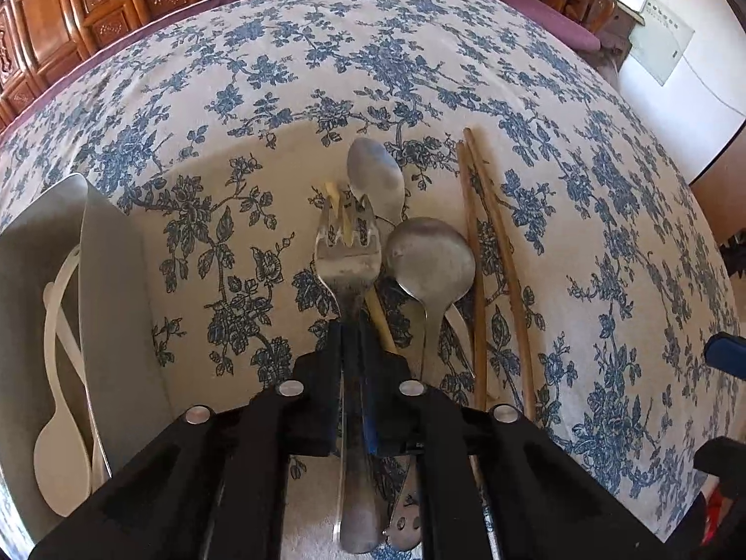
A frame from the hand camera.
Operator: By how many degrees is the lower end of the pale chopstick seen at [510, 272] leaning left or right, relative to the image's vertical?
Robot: Right by 13°
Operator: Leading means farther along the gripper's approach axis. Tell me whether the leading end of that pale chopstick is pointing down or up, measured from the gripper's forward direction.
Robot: Up
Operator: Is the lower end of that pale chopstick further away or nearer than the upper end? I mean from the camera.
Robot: Nearer
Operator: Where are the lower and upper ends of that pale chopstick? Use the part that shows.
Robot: [530, 421] and [464, 128]
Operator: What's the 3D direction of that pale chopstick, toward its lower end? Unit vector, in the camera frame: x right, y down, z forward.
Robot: x=0.09, y=0.95, z=-0.30
